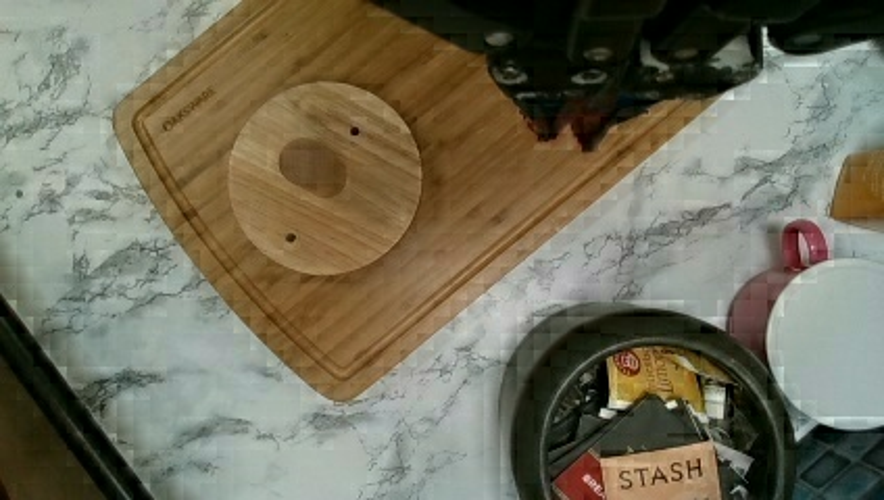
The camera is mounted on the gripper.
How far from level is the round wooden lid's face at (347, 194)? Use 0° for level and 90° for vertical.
2°

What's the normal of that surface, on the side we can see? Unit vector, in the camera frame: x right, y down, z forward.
[-0.05, -0.03, -1.00]

